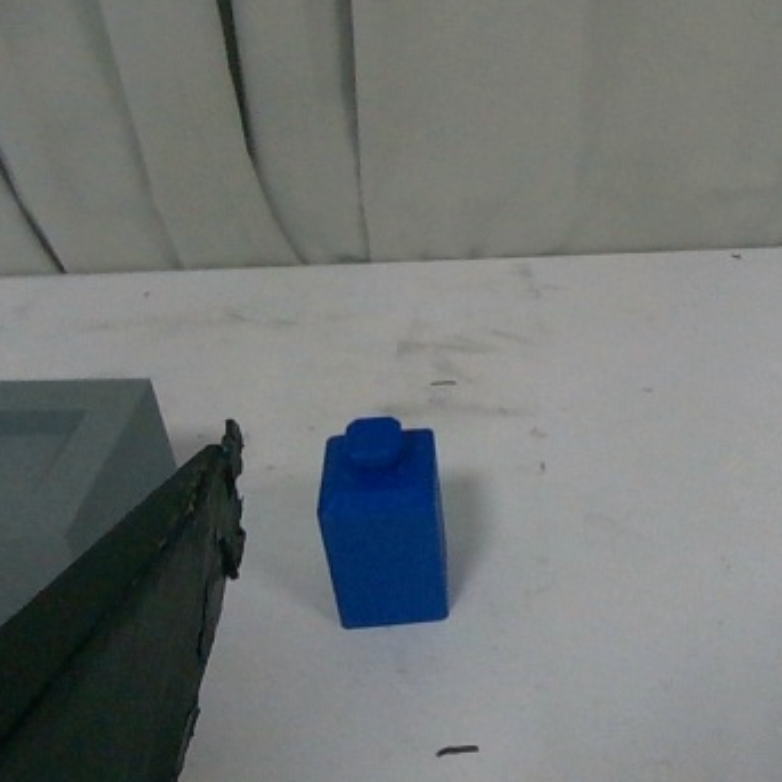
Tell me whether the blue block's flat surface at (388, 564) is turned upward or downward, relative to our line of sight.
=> Down.
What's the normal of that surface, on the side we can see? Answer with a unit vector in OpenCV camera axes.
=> [-0.01, 0.65, -0.76]
